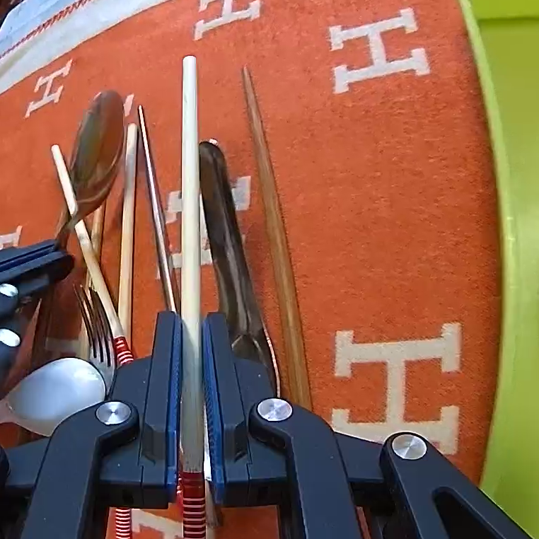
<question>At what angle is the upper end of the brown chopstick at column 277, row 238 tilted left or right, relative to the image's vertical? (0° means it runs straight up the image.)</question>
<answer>left by 9°</answer>
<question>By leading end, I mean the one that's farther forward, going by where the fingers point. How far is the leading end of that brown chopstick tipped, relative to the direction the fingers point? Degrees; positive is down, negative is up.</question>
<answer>-47</answer>
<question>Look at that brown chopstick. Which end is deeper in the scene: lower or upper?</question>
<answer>upper</answer>
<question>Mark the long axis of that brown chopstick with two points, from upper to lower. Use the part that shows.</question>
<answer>column 244, row 66 and column 300, row 410</answer>
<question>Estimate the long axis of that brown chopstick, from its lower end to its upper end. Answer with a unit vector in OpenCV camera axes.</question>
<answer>x=-0.14, y=-0.93, z=0.34</answer>
